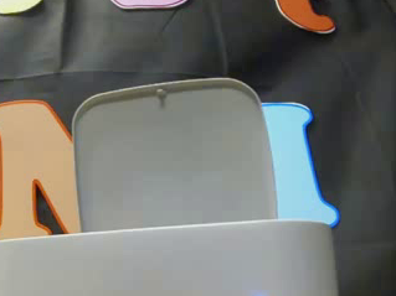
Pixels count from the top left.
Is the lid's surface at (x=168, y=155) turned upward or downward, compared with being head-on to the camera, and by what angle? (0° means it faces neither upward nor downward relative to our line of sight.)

up by 13°

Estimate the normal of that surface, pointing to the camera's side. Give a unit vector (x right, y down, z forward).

(-0.07, -0.24, -0.97)

